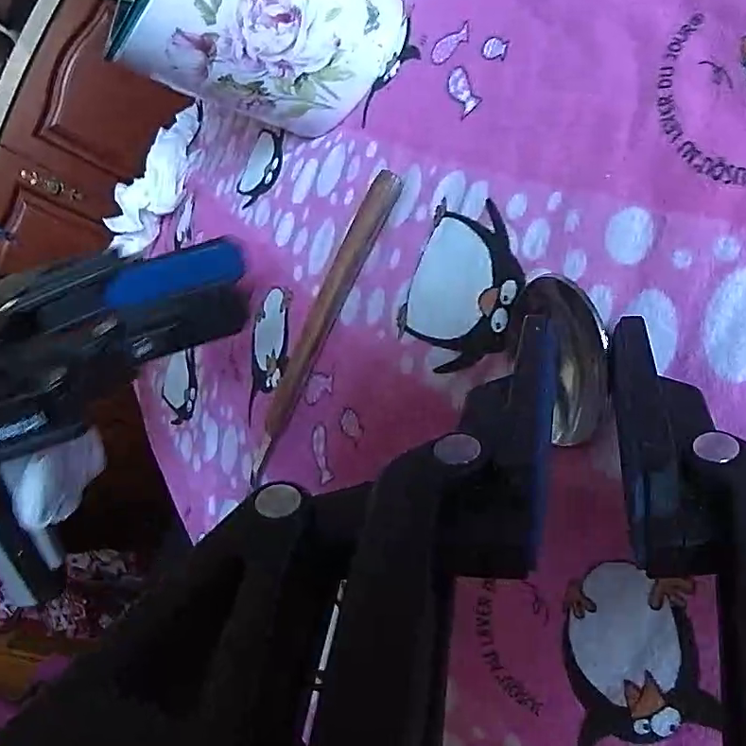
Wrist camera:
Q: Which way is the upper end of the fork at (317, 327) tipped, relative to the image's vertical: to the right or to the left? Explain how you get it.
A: Ends: upper (393, 173); lower (252, 483)
Result: To the right
